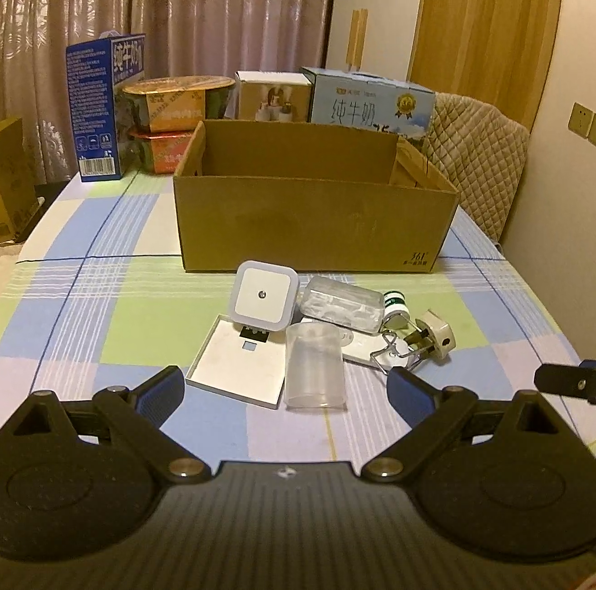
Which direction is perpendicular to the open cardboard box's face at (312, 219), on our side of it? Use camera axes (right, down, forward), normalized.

(0.11, 0.72, -0.69)

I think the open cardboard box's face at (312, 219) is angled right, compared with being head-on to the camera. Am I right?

Yes.

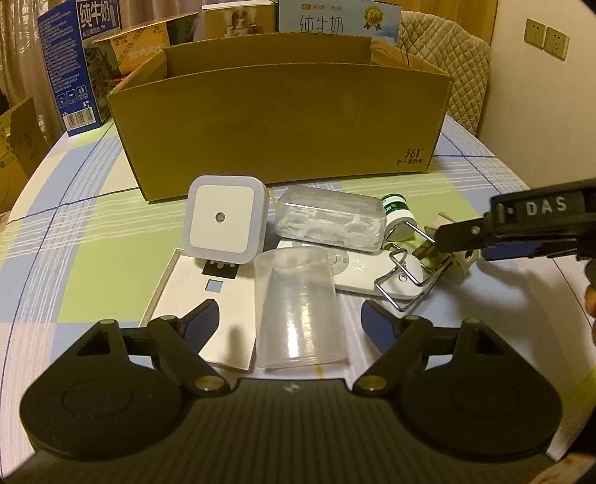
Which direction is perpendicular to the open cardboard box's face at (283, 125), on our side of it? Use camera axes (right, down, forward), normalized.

(0.19, 0.77, -0.61)

